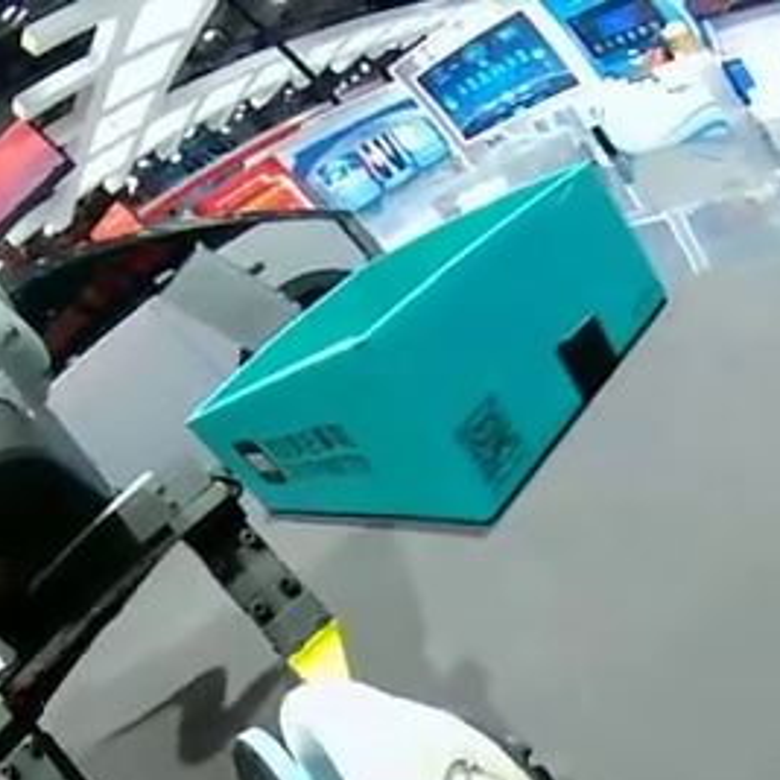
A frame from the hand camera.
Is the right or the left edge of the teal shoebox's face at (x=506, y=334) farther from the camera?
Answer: The right edge.
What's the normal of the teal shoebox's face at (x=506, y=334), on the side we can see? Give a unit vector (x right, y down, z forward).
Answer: (0.55, -0.13, -0.82)
